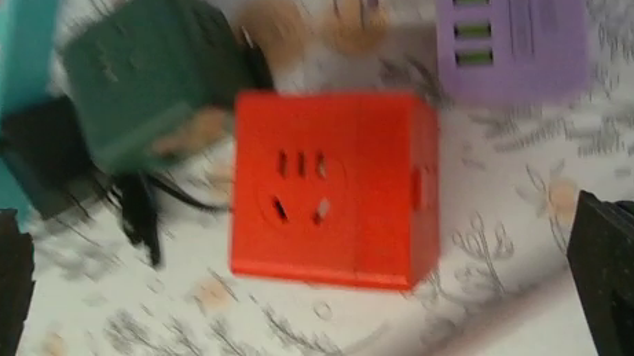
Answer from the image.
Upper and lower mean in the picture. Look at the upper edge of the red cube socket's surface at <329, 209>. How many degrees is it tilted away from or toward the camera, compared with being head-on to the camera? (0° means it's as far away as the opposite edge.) toward by 4°
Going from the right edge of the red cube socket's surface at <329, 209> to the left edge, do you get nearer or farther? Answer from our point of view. farther
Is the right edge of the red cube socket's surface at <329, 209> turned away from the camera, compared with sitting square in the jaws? no
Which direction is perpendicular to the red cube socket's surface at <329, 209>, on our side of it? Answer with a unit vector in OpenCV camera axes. (-0.30, 0.02, -0.95)
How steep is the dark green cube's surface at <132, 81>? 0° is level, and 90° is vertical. 2°
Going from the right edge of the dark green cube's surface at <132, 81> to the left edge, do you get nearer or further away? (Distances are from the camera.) further away
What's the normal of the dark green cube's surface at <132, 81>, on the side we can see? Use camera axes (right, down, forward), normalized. (-0.31, -0.01, -0.95)
